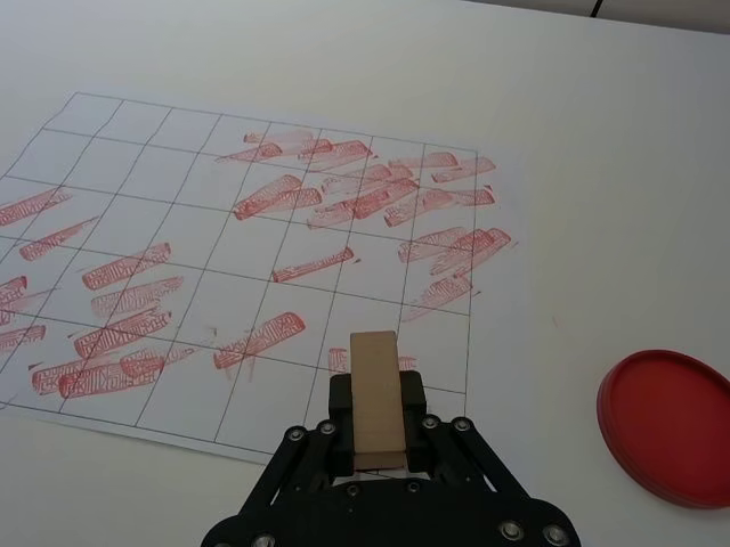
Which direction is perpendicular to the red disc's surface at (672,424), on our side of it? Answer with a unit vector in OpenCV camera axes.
(0.05, -0.49, -0.87)
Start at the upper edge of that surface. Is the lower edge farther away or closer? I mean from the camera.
Closer
